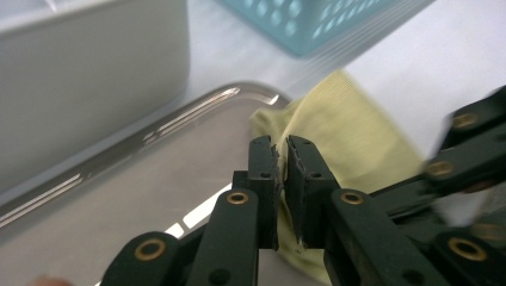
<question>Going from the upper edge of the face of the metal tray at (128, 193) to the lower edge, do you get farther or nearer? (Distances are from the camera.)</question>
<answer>nearer</answer>
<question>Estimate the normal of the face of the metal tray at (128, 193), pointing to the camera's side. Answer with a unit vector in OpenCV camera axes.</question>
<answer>x=0.13, y=-0.50, z=-0.85</answer>
